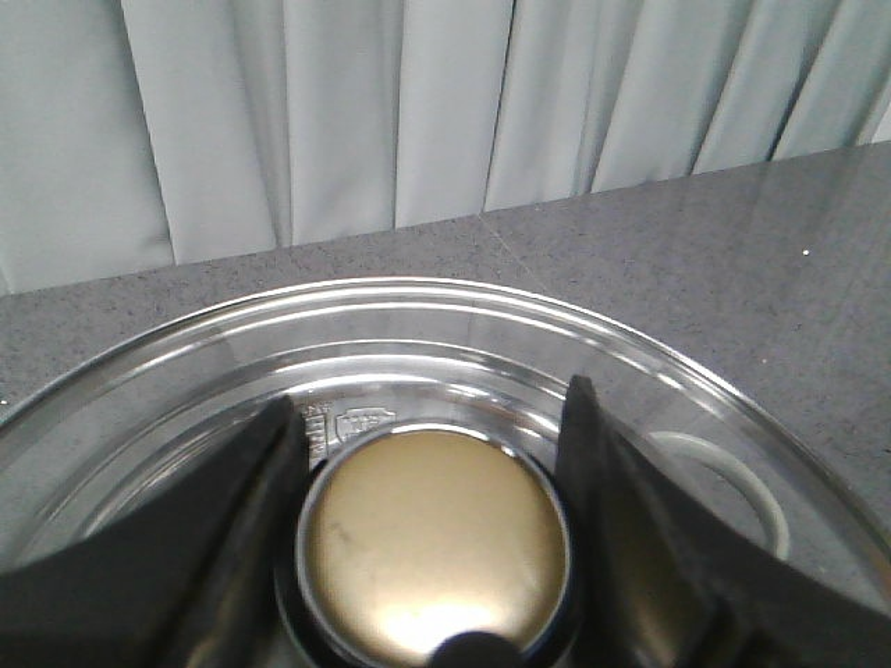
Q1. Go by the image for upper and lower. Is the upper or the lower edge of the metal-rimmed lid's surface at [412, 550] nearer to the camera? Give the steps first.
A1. Normal (right, down, forward): (0.03, -0.72, -0.70)
Result: lower

